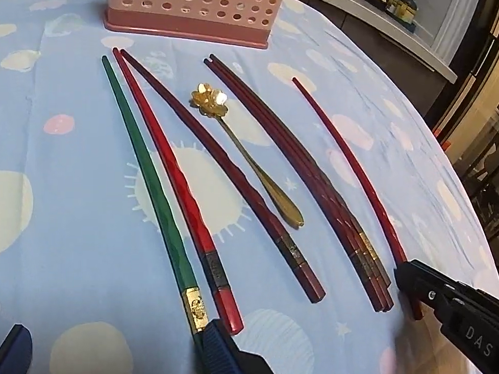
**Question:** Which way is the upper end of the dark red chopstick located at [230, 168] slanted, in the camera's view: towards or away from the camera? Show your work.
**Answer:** Ends: upper [122, 51]; lower [319, 300]
Axis, lower to upper (right, down, forward): [-0.58, -0.74, 0.34]
Result: away

